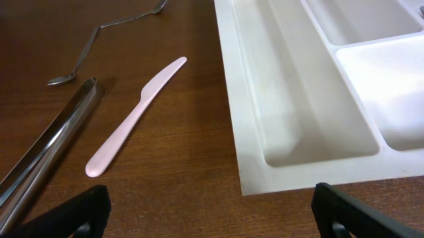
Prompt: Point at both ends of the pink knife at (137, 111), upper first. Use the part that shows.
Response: (180, 53) and (89, 176)

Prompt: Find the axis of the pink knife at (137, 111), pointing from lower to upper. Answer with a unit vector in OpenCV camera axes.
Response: x=0.44, y=-0.80, z=0.42

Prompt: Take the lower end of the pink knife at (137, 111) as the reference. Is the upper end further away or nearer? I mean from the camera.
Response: further away

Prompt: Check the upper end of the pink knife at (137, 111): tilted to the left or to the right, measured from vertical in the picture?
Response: right

